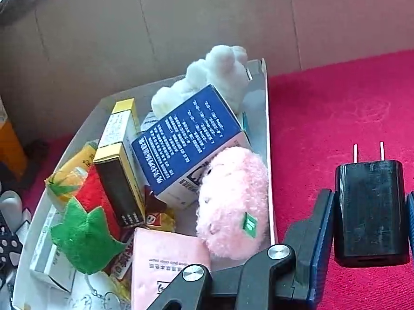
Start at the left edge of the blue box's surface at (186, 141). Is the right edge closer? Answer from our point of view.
Yes.
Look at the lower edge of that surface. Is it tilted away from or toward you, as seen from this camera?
Toward.
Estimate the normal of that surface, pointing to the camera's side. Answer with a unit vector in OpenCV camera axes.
(-0.30, -0.34, -0.89)
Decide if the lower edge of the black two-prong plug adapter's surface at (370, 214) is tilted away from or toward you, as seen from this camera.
Toward.
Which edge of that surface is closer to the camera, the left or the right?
Right.
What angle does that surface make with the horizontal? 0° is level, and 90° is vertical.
18 degrees.
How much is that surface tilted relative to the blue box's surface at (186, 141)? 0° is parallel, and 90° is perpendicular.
23 degrees.
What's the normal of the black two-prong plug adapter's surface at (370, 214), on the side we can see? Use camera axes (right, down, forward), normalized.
(-0.57, -0.50, -0.65)
